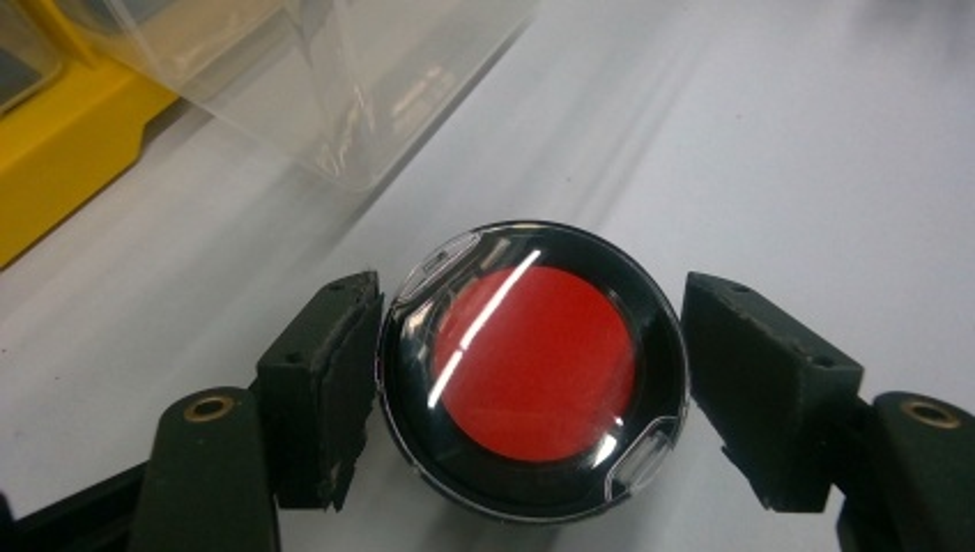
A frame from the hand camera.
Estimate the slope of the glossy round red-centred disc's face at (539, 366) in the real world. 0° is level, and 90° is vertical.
3 deg.

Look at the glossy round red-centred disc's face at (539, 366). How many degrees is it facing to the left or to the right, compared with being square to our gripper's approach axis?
To the right by 2 deg.

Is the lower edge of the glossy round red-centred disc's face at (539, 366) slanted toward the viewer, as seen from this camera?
Yes.

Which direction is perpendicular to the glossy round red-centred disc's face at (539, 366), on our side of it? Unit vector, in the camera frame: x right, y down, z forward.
[0.02, -0.43, -0.90]

